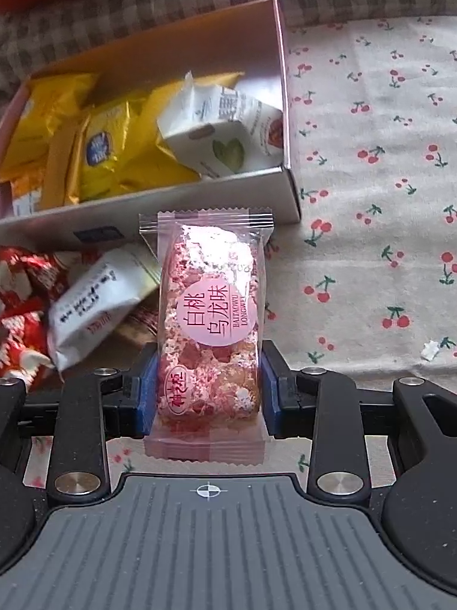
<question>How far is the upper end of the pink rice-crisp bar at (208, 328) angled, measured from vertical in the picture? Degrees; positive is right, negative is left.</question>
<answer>0</answer>
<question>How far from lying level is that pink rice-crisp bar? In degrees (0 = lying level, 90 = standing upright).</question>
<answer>0 deg.</answer>
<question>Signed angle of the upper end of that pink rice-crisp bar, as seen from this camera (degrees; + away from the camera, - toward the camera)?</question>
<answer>24</answer>
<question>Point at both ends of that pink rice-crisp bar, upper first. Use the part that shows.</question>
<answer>(208, 225) and (208, 432)</answer>
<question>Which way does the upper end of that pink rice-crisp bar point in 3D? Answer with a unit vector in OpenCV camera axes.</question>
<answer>[-0.02, -0.90, 0.44]</answer>
